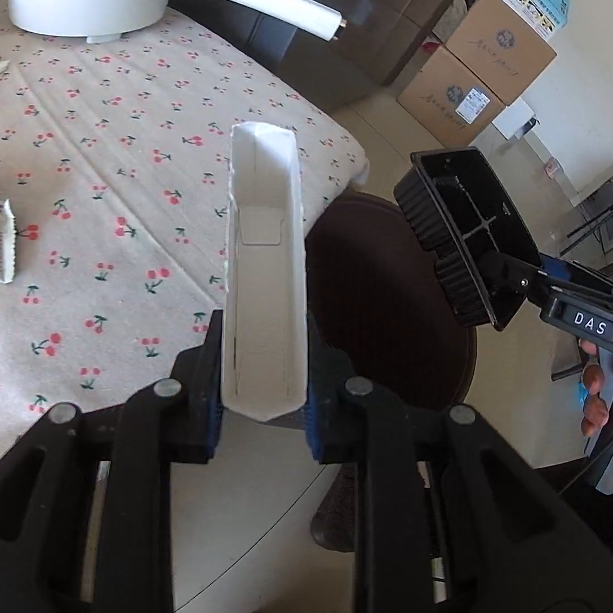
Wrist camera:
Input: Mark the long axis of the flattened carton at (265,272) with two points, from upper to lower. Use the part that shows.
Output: (262,121) and (267,421)
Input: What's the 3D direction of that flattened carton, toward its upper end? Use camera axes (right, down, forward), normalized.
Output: [-0.05, -0.99, 0.15]
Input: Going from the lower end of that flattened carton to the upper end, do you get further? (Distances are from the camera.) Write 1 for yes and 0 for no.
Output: 1
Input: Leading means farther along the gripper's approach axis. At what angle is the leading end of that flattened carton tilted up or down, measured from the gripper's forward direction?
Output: 54° up
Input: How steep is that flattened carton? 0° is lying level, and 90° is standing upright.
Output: 12°
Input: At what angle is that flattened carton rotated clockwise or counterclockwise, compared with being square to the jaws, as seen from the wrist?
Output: 1° counterclockwise
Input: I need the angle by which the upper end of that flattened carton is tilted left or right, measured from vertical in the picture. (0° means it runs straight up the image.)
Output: 1° left
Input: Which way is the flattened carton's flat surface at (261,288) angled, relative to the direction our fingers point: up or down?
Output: up
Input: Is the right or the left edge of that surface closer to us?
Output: the left edge
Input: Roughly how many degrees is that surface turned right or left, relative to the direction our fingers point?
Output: 10° right
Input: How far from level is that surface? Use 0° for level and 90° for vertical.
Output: 17°
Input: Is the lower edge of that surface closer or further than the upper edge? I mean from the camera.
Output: closer
